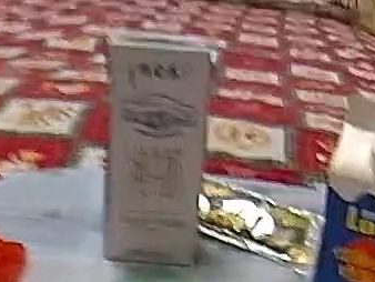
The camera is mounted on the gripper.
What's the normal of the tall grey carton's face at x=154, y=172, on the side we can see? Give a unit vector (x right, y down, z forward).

x=0.08, y=0.28, z=-0.96

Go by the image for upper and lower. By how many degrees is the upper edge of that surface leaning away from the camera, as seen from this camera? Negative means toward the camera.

-19

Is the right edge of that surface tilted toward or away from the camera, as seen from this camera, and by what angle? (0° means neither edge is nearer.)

Away by 2°.

